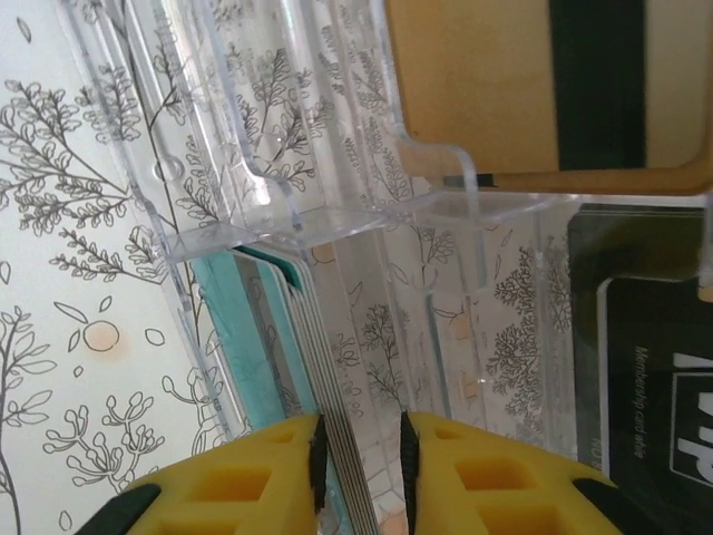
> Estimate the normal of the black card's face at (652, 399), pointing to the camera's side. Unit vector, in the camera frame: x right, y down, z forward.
(-0.68, 0.38, -0.63)
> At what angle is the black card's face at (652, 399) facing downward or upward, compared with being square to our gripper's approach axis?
5° down
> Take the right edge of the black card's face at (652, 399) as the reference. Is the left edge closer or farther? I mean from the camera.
farther
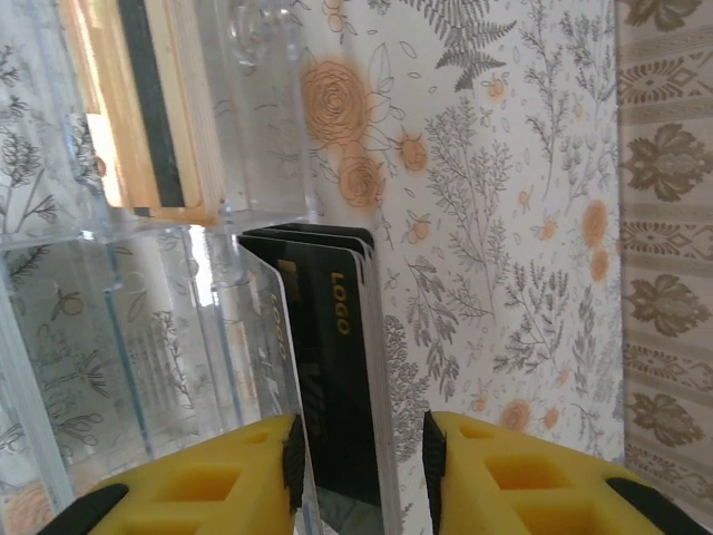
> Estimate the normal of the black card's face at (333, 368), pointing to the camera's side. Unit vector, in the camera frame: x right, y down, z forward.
(-0.69, 0.26, -0.68)
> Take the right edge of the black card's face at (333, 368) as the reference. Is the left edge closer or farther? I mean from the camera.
farther
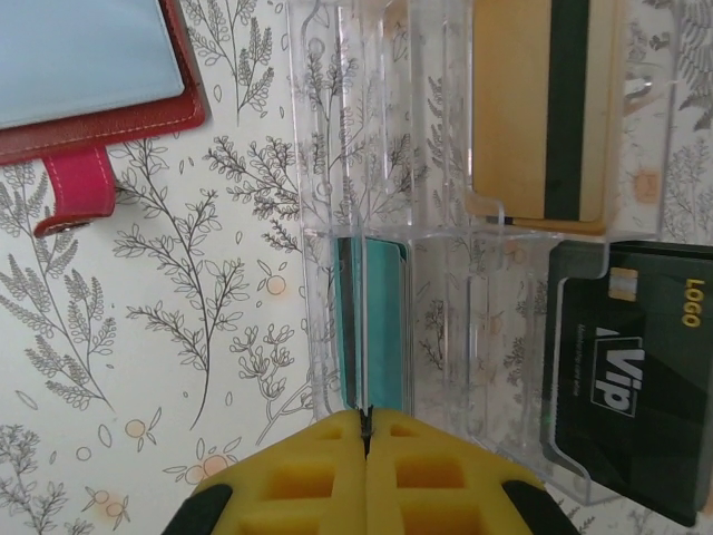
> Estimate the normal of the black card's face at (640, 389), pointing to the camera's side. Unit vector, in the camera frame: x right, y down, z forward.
(-0.79, 0.15, -0.59)
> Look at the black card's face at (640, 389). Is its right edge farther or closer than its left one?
closer
